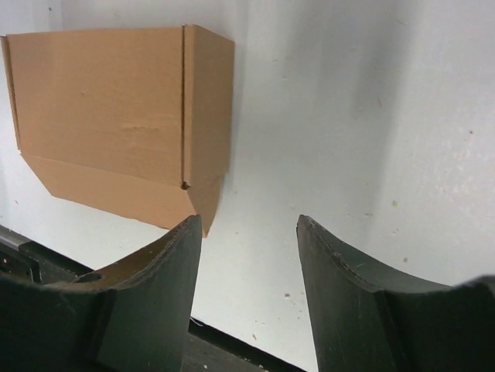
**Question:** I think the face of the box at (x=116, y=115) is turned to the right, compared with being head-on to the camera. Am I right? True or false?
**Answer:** False.

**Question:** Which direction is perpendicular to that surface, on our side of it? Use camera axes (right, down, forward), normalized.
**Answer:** [-0.44, 0.20, -0.87]

